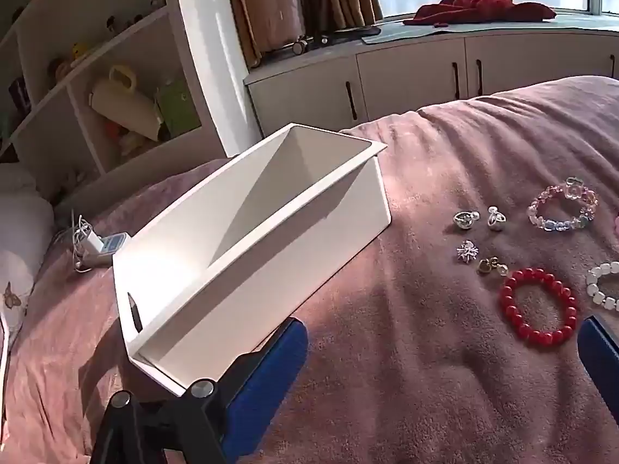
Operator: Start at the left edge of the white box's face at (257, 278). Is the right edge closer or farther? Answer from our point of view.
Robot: Farther.
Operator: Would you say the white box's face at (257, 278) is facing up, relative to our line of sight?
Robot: No.
